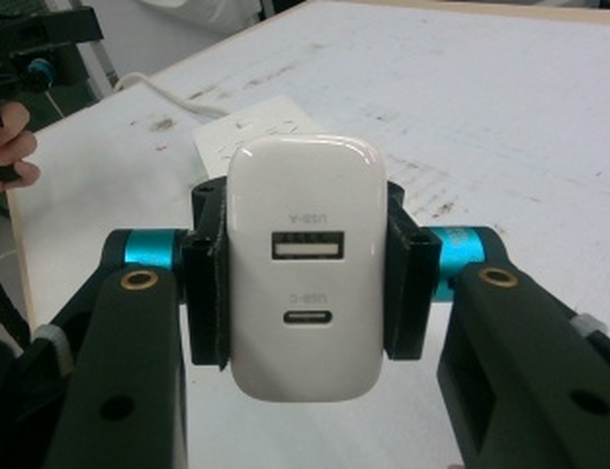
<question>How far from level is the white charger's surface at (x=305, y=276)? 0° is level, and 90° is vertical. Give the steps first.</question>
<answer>Normal (right, down, forward): [0.03, 0.11, -0.99]
Up: [-0.21, -0.73, -0.66]
Result: 55 degrees.</answer>
